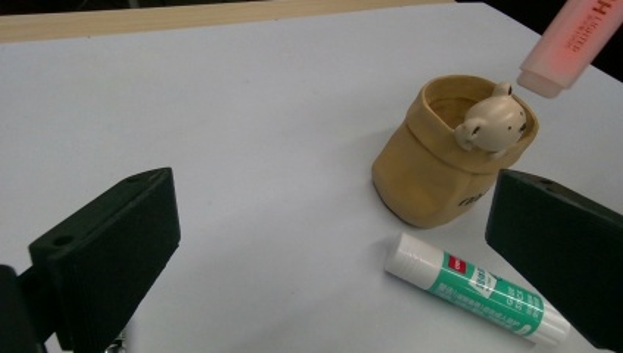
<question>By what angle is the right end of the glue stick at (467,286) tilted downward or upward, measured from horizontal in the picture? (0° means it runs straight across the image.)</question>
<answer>Downward by 26 degrees</answer>
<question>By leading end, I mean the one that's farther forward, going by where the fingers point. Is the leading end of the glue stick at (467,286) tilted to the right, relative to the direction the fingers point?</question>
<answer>No</answer>
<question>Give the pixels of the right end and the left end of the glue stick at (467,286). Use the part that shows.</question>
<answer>(567,335) and (391,248)</answer>
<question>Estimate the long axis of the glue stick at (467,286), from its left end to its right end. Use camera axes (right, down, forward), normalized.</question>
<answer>x=0.89, y=0.43, z=-0.14</answer>
